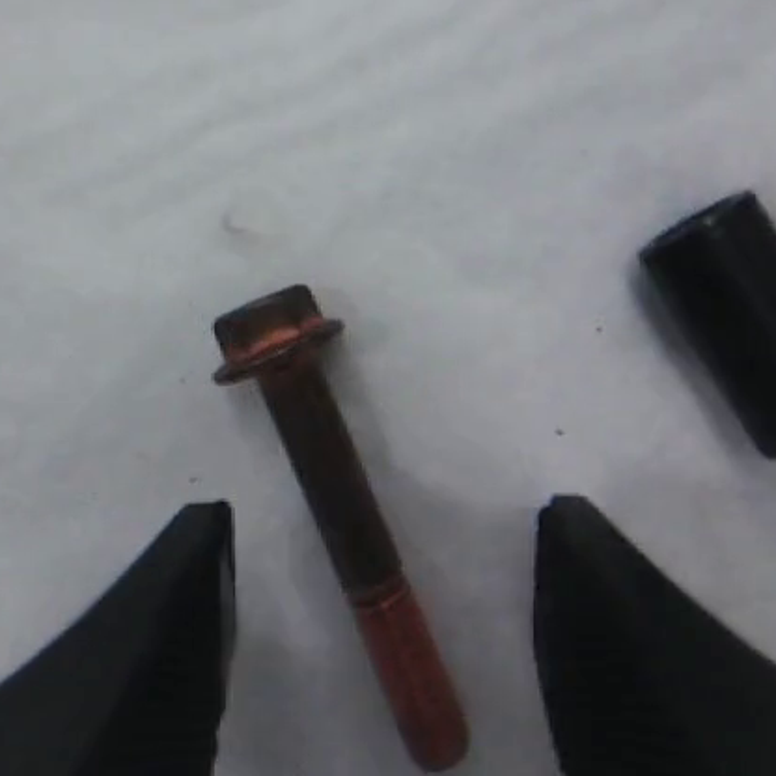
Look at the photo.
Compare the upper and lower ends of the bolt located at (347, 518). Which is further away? The lower end.
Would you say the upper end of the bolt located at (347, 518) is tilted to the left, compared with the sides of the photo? Yes.
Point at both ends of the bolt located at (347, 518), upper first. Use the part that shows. (259, 298) and (447, 768)
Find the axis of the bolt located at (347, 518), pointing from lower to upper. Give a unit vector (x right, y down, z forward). (-0.37, -0.92, -0.16)
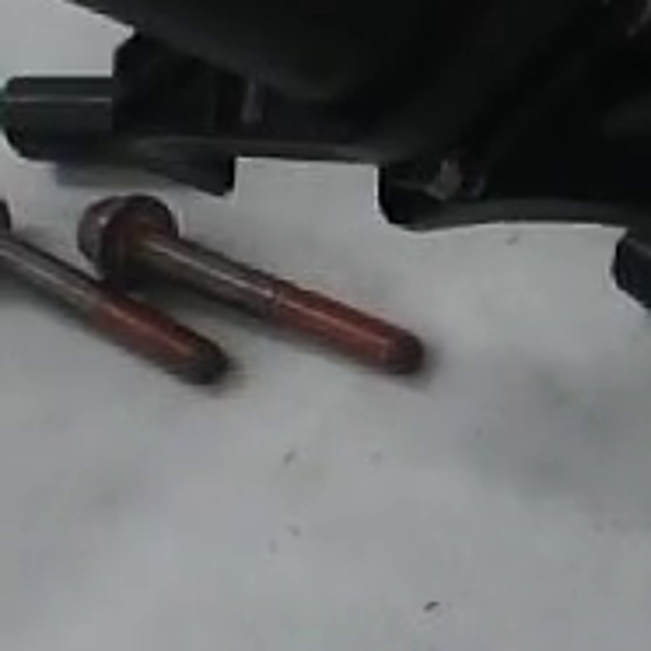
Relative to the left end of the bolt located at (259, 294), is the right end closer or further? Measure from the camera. Closer.
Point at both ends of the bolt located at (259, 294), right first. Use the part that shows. (423, 363) and (81, 219)
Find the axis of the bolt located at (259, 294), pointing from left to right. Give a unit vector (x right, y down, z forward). (0.74, 0.31, -0.60)
